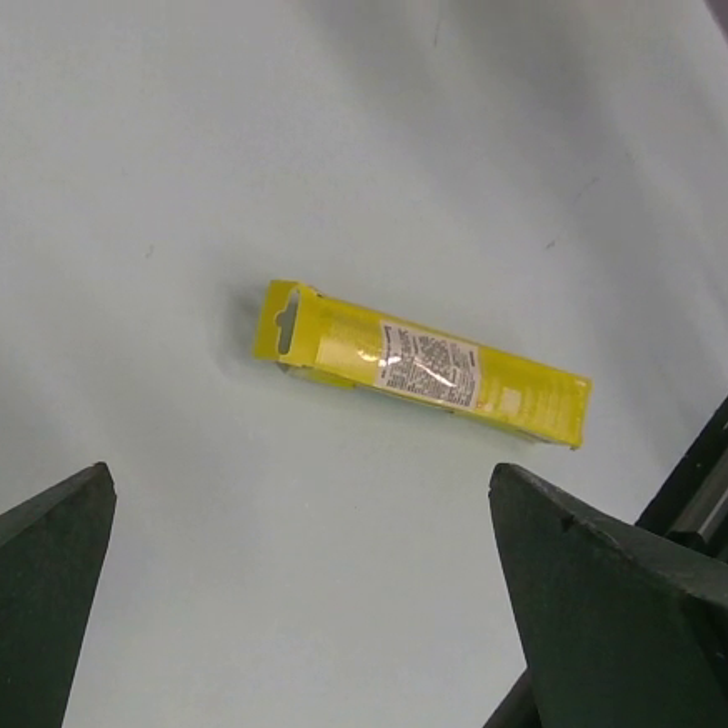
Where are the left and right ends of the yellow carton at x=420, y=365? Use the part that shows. x=260, y=318 and x=591, y=415
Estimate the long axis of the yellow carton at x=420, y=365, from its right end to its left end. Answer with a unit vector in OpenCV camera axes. x=-0.87, y=-0.25, z=-0.43
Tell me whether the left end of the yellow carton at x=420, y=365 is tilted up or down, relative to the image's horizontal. up
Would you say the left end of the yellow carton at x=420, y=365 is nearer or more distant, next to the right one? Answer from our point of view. nearer
